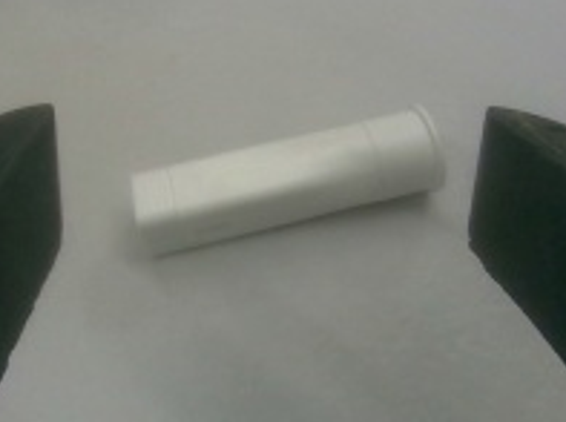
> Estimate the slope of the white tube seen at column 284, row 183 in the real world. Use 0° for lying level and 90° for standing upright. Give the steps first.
Ends: left column 133, row 221; right column 440, row 144
Axis, right to left (right, down, forward): x=-0.96, y=0.25, z=-0.09
Up: x=-0.01, y=-0.53, z=-0.85
Result: 2 degrees
